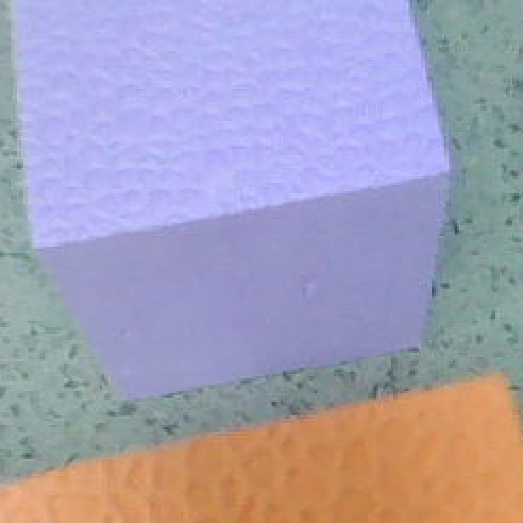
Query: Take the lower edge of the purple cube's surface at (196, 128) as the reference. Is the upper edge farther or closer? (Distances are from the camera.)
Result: farther
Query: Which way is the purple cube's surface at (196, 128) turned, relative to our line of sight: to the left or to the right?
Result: left
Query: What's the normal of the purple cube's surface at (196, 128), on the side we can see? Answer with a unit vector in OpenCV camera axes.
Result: (-0.09, -0.51, -0.86)
